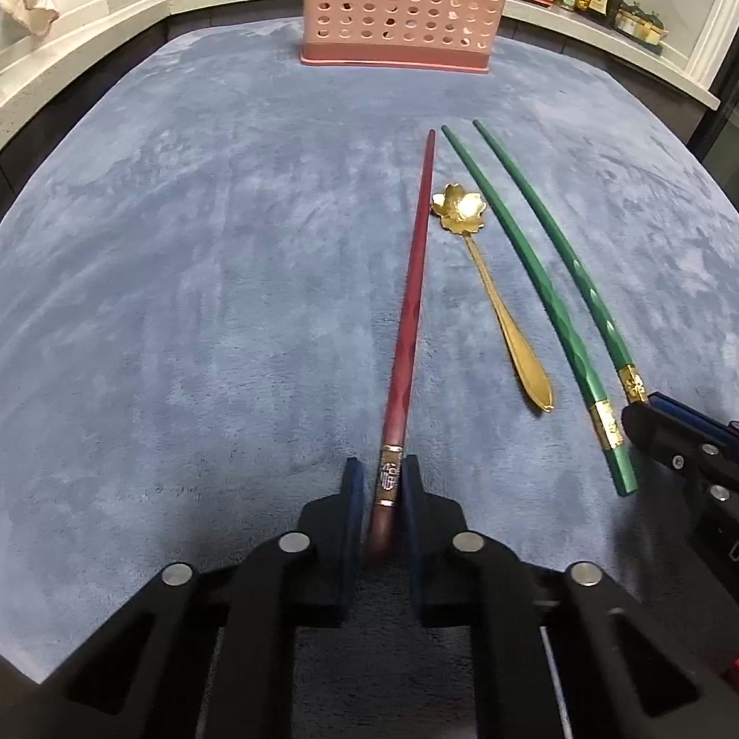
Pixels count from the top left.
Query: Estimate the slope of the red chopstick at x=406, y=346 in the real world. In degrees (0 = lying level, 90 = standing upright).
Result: 0°.
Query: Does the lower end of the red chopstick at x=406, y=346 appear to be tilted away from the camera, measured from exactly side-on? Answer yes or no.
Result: No.
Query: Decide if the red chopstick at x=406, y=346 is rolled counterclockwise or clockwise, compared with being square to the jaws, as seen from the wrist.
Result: Clockwise.
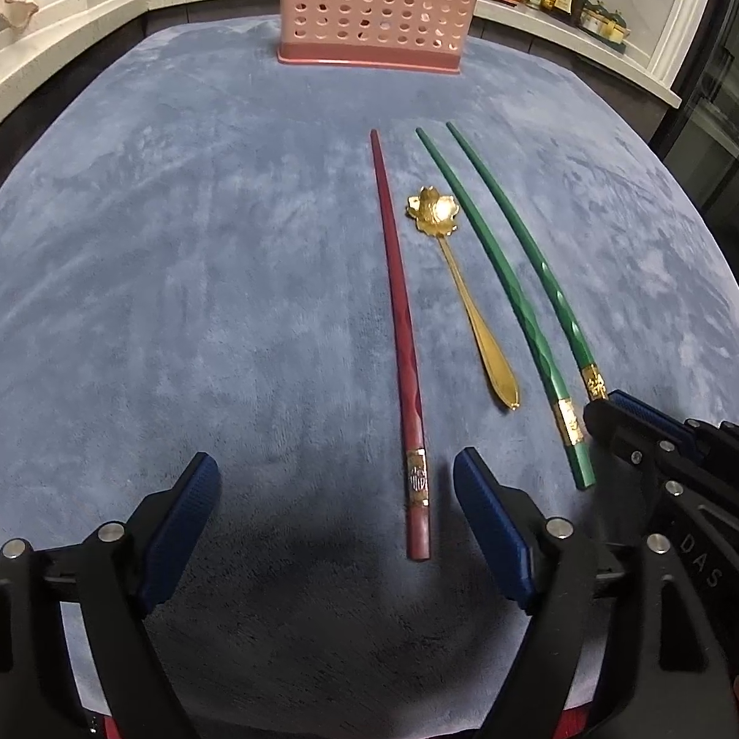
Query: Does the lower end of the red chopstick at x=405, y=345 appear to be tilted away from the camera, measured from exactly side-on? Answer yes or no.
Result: No.
